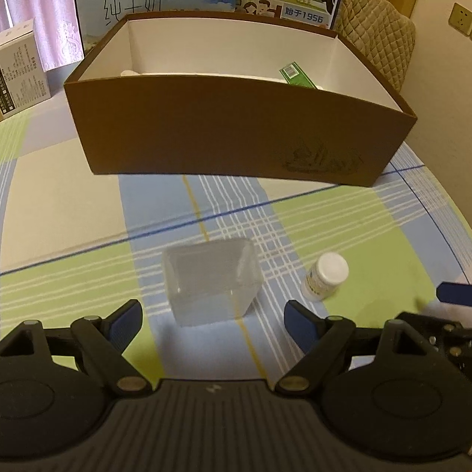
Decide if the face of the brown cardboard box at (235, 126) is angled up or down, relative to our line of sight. Down.
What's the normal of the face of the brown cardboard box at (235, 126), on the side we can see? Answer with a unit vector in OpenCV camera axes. (0.05, 0.87, -0.48)
